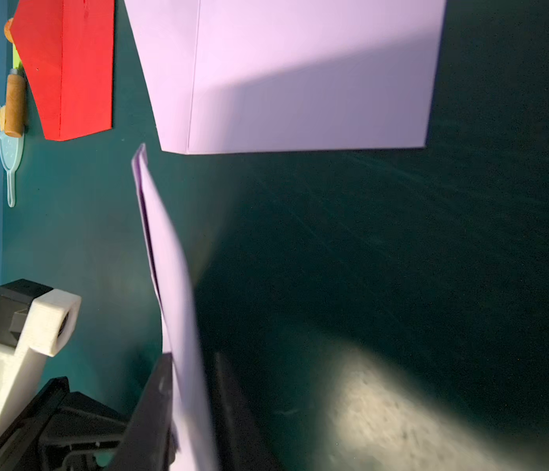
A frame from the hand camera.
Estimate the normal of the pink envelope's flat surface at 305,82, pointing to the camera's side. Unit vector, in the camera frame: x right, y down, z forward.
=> (-0.41, 0.09, -0.91)
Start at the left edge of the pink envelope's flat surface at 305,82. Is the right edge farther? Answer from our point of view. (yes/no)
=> No
